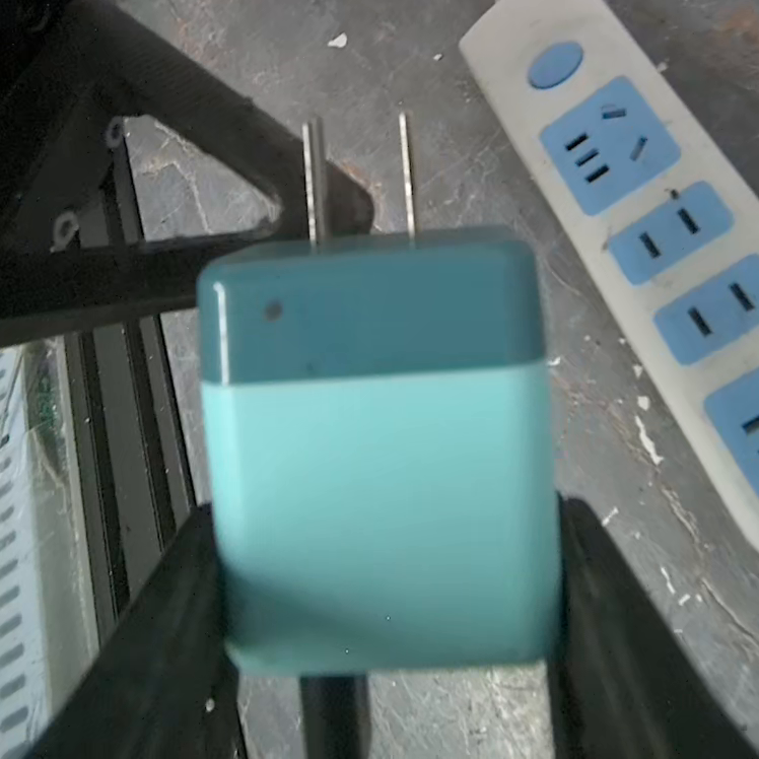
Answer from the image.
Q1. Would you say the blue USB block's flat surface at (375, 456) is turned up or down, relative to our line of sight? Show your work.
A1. Normal (right, down, forward): [-0.05, 0.27, -0.96]
Result: down

